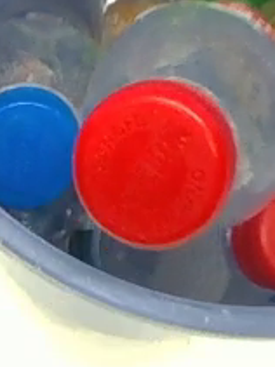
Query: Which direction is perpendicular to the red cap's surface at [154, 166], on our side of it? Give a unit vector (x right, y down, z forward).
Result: (-0.13, 0.27, -0.96)
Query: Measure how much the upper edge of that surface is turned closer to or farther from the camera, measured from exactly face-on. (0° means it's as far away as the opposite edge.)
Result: 14° closer to the camera
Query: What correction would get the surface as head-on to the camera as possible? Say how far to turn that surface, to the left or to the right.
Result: turn it 6° to the right
